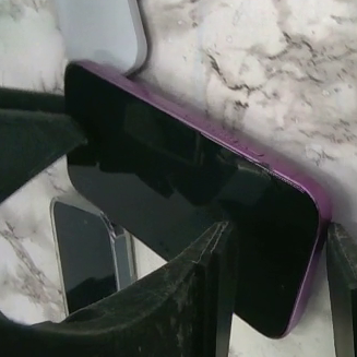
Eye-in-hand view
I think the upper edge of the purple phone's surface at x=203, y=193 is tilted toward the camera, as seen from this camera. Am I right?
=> yes
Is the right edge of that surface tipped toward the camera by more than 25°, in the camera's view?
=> yes
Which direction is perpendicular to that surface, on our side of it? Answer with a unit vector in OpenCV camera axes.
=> x=-0.75, y=0.23, z=-0.61
